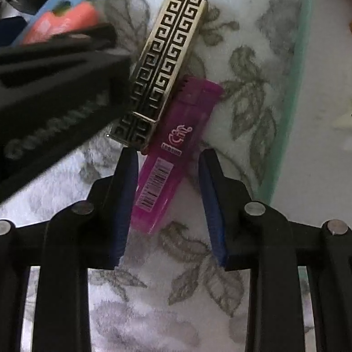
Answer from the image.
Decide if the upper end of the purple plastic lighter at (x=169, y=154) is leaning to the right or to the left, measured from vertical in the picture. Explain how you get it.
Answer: Ends: upper (x=198, y=76); lower (x=138, y=230)
Result: Right
